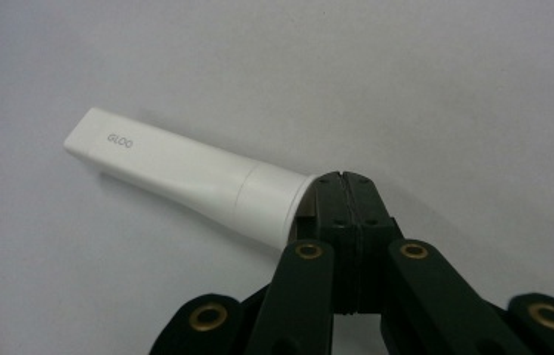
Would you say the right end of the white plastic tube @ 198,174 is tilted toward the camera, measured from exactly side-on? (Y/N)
Y
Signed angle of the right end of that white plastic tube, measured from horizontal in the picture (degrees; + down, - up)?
22
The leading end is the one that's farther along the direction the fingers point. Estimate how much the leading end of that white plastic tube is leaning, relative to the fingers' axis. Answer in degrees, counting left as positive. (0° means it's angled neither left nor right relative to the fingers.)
68
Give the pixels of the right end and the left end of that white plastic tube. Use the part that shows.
299,215 and 73,124
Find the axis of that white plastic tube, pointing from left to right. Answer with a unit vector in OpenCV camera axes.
x=0.87, y=0.32, z=-0.38
